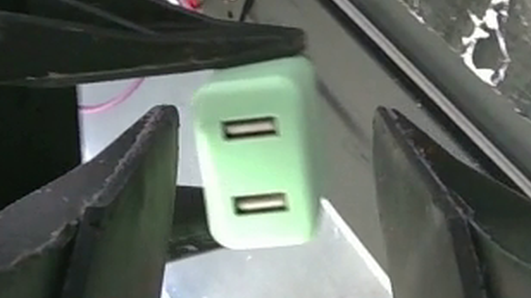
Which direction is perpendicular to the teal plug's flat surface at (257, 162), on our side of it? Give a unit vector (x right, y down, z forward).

[-0.18, 0.25, -0.95]

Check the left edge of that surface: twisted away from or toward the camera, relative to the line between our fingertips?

Away from the camera.

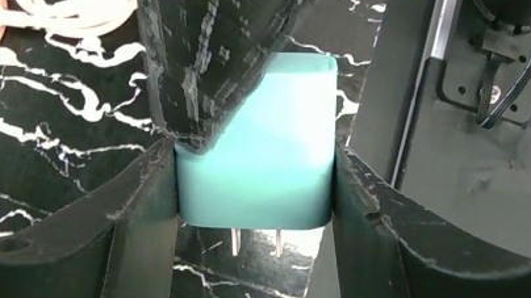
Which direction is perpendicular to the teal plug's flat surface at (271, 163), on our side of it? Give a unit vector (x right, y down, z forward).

[-0.02, 0.36, -0.93]

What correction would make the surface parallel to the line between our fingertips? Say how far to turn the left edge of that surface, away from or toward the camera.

Turn it toward the camera by 1°.

